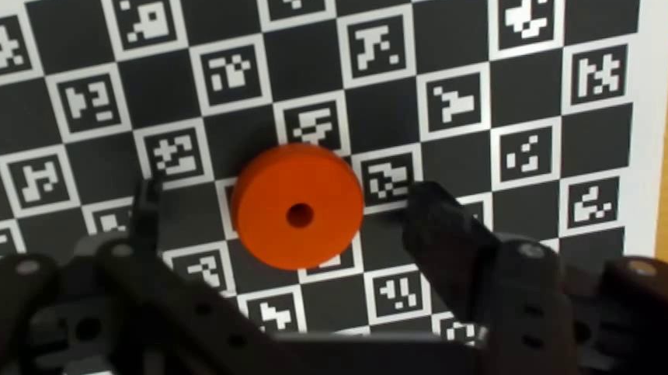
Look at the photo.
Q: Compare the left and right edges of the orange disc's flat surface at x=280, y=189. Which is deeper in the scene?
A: The right edge.
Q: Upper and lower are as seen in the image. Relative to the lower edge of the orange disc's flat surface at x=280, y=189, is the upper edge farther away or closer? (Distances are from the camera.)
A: Closer.
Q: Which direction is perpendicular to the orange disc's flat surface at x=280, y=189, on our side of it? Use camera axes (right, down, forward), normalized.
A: (0.27, 0.42, -0.87)
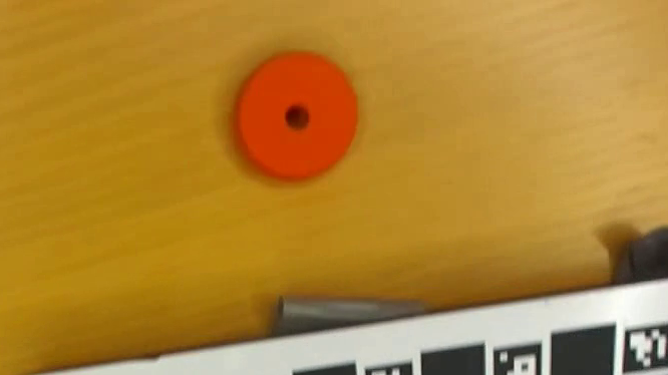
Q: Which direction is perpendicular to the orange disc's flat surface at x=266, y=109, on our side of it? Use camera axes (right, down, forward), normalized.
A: (0.20, 0.02, -0.98)
